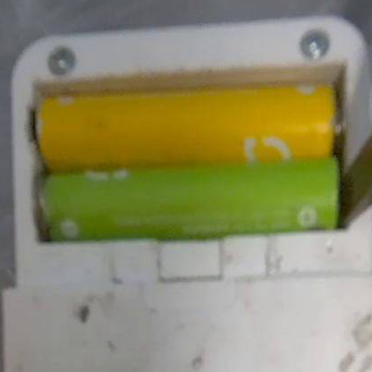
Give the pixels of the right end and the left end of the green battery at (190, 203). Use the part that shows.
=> (338, 199) and (41, 207)
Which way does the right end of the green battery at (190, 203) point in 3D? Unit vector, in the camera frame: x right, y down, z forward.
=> (0.99, -0.03, -0.15)
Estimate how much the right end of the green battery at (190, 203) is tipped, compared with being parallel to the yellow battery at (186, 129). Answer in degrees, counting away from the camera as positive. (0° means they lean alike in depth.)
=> -3
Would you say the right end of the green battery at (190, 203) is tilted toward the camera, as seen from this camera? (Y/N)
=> Y
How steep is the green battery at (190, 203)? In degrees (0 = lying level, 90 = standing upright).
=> 9°.
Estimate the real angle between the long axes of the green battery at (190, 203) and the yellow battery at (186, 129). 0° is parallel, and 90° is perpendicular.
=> 3°.
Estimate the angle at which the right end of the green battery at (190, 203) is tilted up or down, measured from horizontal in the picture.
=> Up by 2°.
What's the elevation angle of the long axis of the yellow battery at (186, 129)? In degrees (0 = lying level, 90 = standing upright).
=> 11°.
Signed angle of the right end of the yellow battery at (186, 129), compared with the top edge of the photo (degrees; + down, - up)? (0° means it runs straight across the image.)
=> -3
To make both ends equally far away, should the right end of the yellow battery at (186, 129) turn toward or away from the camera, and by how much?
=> Turn it away from the camera by 6°.
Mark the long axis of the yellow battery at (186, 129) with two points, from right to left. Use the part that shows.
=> (335, 120) and (37, 137)
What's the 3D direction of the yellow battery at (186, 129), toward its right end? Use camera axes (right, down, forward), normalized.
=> (0.99, -0.05, -0.11)
